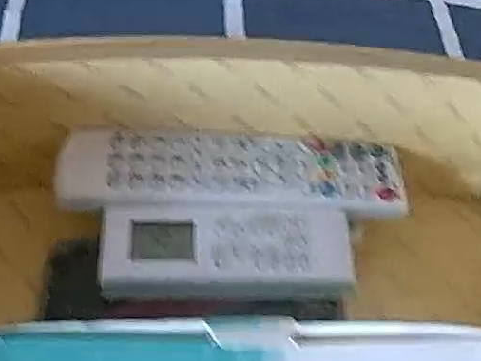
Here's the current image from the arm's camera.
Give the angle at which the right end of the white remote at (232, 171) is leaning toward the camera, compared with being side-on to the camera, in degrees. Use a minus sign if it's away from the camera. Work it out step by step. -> Ends: right (409, 179); left (55, 171)
Axis, left to right (right, down, forward): x=0.99, y=0.03, z=0.13
Result: -7
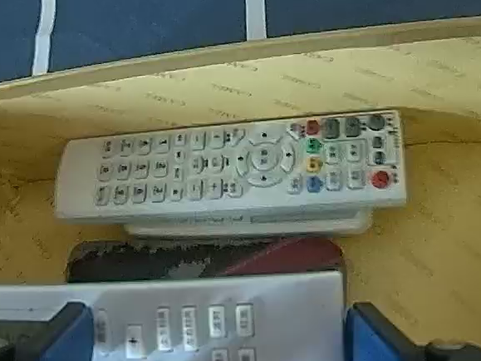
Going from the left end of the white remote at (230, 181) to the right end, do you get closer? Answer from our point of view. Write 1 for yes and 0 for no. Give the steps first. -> Ends: right (405, 168); left (54, 192)
Axis, left to right (right, down, forward): x=0.98, y=-0.07, z=-0.20
Result: 1
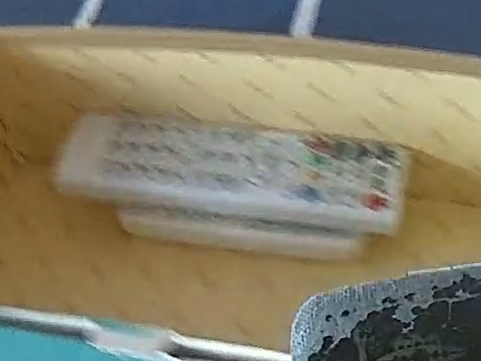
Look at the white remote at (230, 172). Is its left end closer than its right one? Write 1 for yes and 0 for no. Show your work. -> Ends: left (58, 150); right (403, 198)
Axis, right to left (right, down, forward): x=-0.96, y=-0.14, z=0.24
Result: 0
